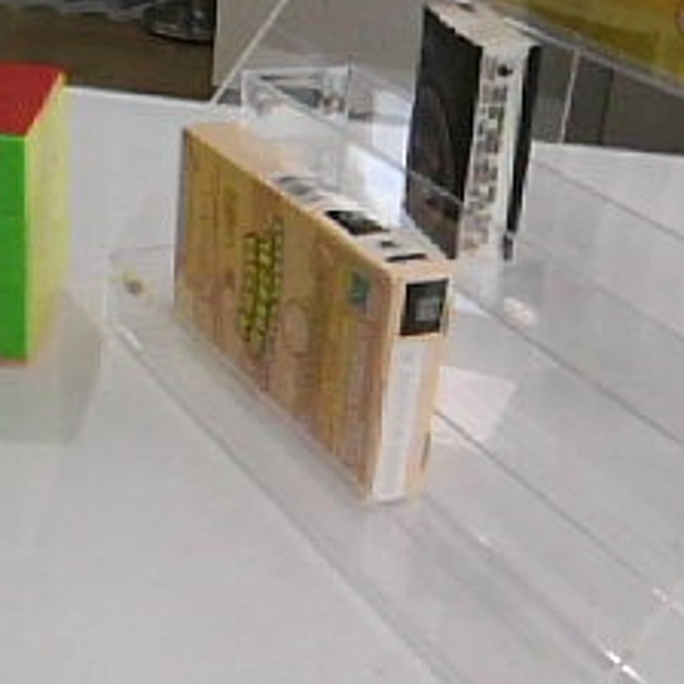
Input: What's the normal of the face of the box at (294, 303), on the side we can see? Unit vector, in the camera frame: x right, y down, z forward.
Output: x=-0.86, y=0.12, z=-0.50
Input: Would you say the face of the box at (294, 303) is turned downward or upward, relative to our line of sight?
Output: down
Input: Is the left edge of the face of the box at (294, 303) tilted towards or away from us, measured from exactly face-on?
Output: away
